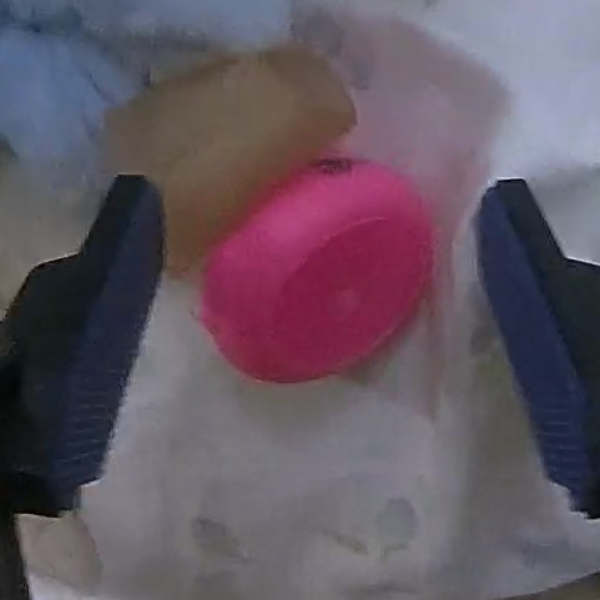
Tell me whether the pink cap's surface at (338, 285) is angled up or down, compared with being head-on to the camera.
Down.

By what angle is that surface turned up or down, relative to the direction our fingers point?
3 degrees down.

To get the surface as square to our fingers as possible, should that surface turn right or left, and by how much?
Turn it 28 degrees left.

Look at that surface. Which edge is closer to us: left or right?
Left.

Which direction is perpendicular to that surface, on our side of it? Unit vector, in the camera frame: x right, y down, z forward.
x=0.44, y=0.58, z=-0.69

